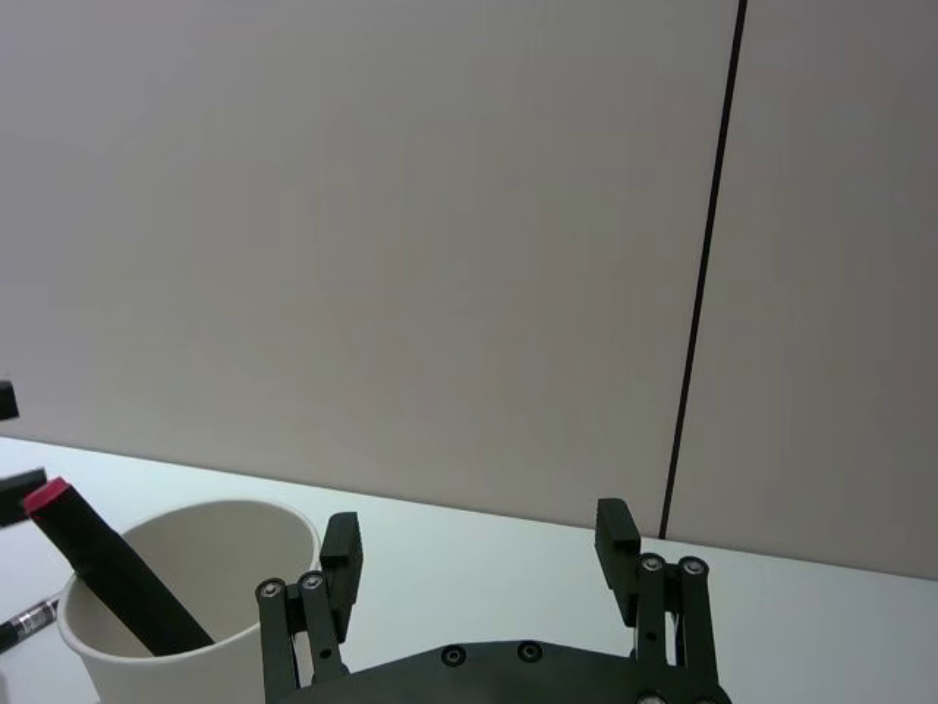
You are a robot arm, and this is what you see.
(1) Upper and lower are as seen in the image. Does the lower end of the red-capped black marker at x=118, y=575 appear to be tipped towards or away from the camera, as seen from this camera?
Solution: away from the camera
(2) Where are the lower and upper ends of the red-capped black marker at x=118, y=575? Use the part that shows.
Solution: x=192, y=661 and x=42, y=487
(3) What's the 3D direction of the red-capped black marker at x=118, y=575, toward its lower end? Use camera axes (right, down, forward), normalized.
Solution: (0.47, 0.84, 0.27)
